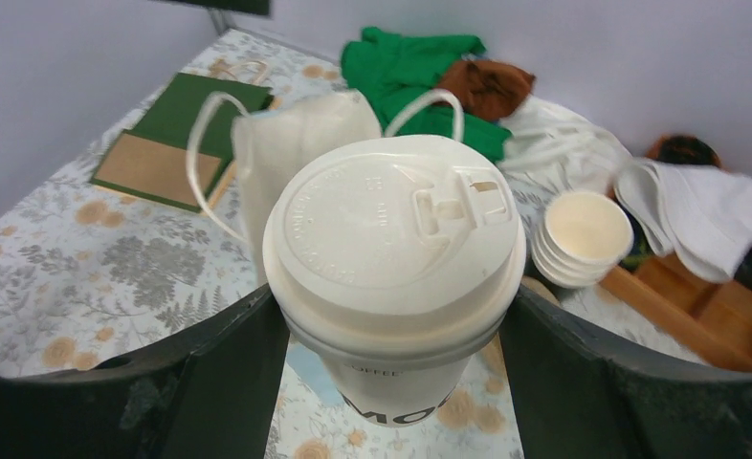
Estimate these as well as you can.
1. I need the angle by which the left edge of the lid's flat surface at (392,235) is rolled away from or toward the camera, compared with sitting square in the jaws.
2 degrees toward the camera
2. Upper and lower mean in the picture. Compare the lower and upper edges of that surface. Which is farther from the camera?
the upper edge
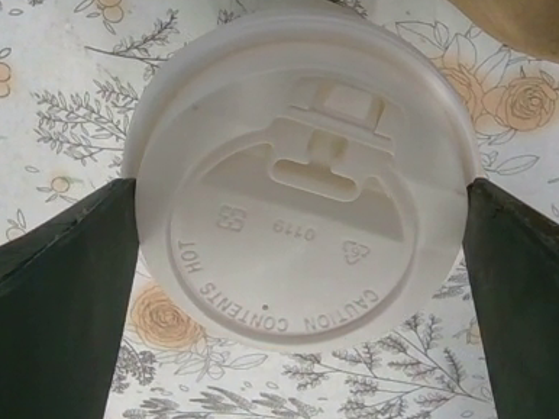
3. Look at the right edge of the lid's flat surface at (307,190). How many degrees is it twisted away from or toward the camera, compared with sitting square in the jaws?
1 degree away from the camera
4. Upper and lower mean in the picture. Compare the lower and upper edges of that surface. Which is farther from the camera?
the lower edge
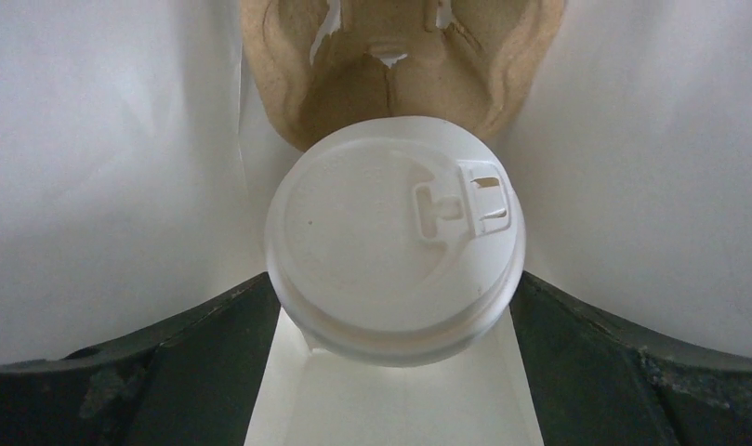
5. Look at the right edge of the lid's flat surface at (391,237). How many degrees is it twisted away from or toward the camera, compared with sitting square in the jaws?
3 degrees toward the camera
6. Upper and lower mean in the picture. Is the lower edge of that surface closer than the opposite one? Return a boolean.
true
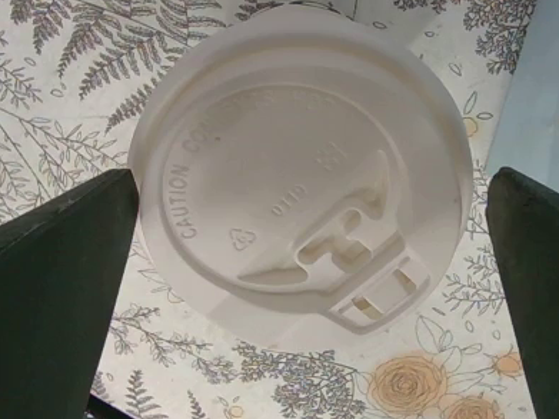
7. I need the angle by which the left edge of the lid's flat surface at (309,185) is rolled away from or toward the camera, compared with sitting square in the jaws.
2 degrees away from the camera
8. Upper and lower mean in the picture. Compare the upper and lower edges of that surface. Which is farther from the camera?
the lower edge
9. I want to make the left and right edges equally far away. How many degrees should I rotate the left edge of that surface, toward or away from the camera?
turn it 3 degrees toward the camera
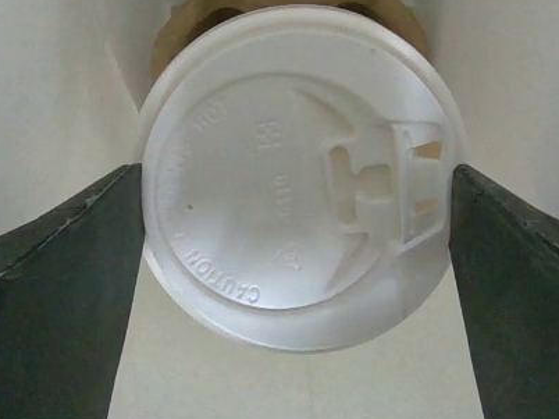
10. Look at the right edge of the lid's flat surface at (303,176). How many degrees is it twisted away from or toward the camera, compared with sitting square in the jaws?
3 degrees away from the camera
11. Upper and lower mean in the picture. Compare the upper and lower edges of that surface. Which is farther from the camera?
the lower edge
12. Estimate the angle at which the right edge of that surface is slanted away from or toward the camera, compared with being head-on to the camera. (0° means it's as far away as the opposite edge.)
3 degrees away from the camera
